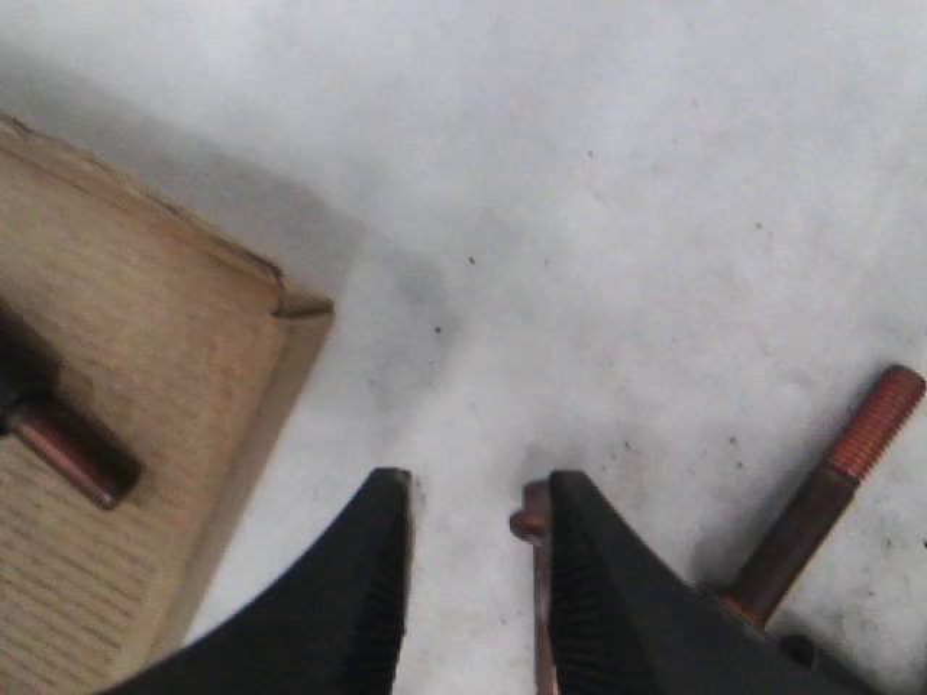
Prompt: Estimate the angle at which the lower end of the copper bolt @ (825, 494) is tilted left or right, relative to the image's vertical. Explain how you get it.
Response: Ends: lower (740, 615); upper (912, 371)
Result: 35° left.

